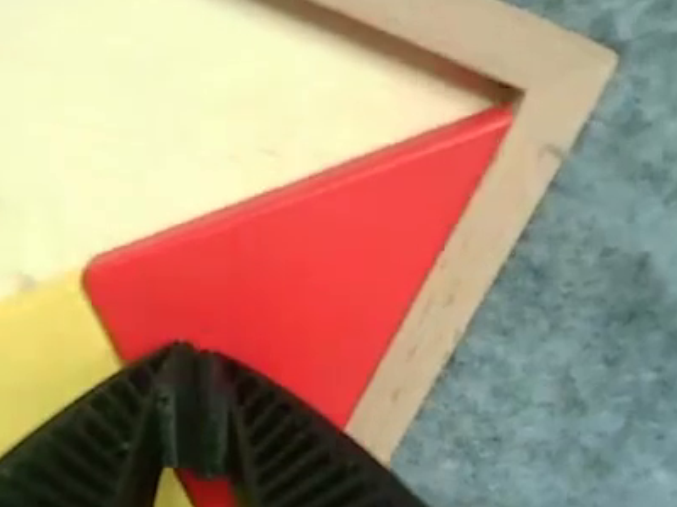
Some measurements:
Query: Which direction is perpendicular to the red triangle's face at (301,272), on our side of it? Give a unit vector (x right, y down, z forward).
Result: [0.06, 0.32, -0.94]
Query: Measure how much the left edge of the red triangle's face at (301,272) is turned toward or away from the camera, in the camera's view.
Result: 1° toward the camera.
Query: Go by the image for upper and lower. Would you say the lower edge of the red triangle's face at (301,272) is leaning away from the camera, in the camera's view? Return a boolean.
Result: True
